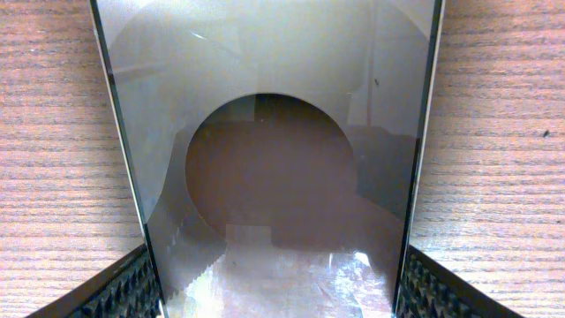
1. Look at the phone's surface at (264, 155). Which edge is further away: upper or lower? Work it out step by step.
Normal (right, down, forward): x=-0.02, y=0.35, z=-0.94
Result: the lower edge
